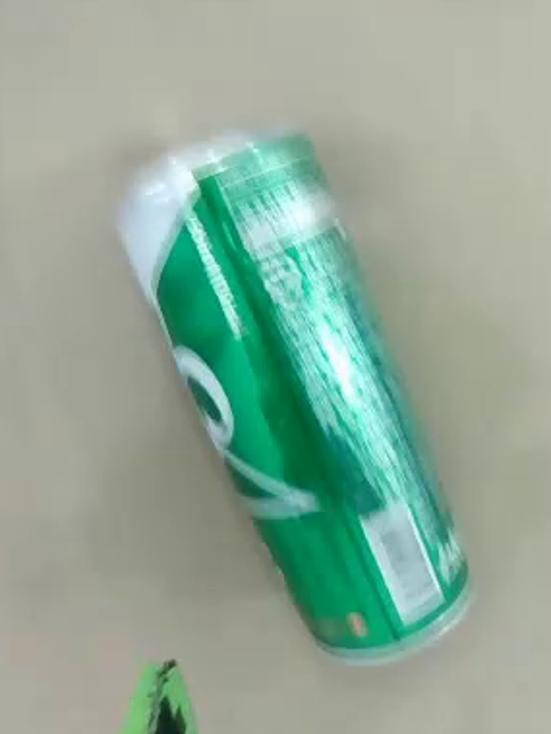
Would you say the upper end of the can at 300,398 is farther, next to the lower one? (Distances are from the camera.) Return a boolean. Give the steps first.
Ends: upper 196,142; lower 406,652
Axis, lower to upper (right, down, forward): [-0.38, -0.91, -0.18]
Result: False
